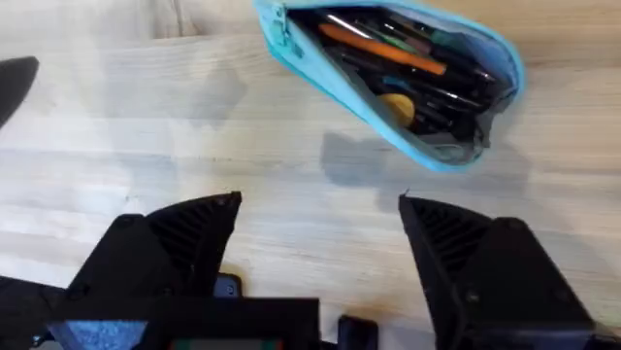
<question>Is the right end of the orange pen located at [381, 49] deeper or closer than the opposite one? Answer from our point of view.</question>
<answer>Closer.</answer>
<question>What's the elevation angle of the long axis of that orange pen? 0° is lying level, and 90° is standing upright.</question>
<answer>2°.</answer>
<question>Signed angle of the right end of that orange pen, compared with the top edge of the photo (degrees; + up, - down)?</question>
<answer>-19</answer>
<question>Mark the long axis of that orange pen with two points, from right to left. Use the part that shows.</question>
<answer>[444, 71] and [318, 27]</answer>
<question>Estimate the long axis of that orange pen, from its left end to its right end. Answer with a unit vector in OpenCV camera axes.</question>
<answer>x=0.89, y=0.40, z=-0.23</answer>
